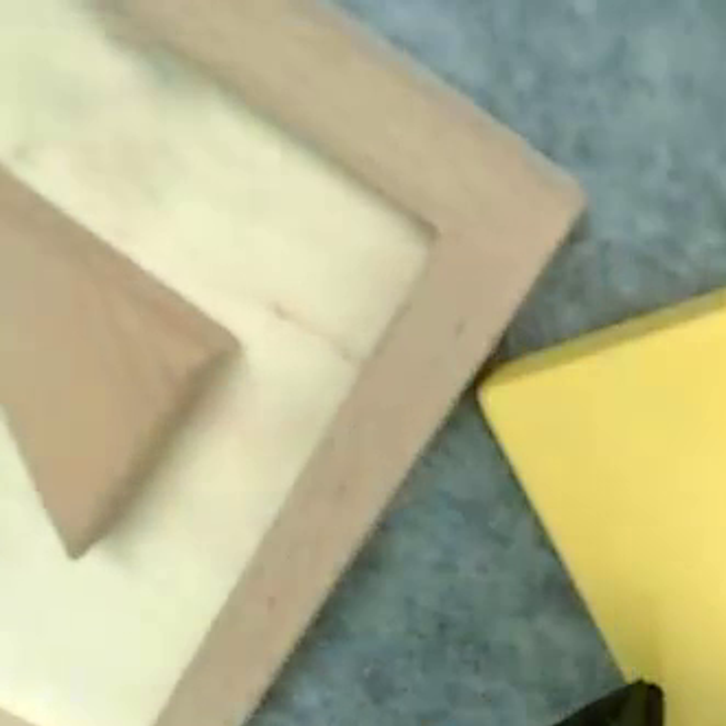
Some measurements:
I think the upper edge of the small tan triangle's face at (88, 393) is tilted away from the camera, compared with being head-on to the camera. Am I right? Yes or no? no
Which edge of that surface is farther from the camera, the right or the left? the left edge
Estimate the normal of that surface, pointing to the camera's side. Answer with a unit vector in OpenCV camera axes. [-0.37, 0.35, -0.86]
